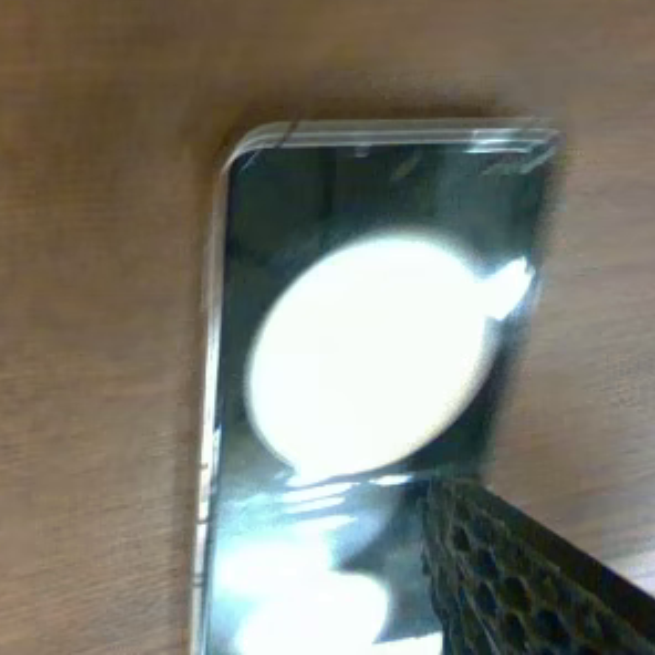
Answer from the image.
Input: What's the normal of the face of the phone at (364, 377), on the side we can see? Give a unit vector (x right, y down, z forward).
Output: [0.42, 0.44, -0.79]
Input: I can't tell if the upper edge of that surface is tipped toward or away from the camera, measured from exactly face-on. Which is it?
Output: toward the camera
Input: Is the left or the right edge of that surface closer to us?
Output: the left edge
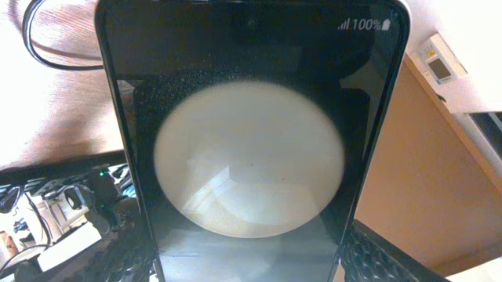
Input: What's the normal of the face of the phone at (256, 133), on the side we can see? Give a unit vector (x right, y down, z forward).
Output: [-0.01, 0.42, -0.91]
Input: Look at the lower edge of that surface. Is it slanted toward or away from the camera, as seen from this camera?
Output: away from the camera
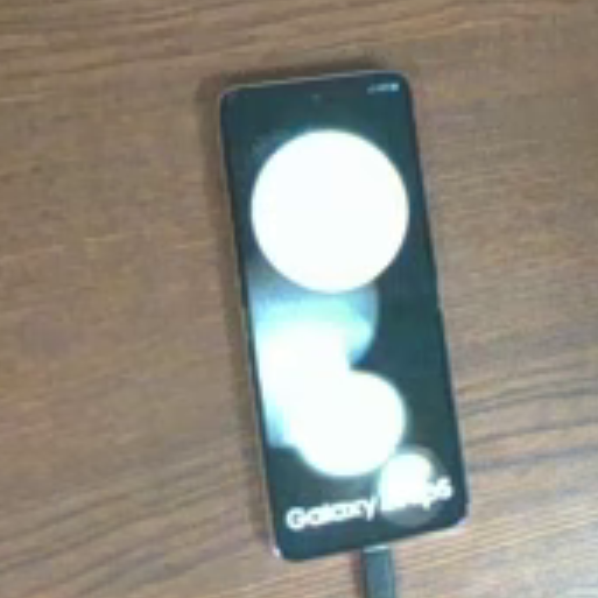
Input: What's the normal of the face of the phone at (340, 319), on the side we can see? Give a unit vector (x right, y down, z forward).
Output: [0.17, 0.04, -0.99]
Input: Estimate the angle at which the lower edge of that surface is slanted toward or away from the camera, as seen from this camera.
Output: 3° away from the camera
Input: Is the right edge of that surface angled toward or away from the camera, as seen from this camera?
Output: away from the camera
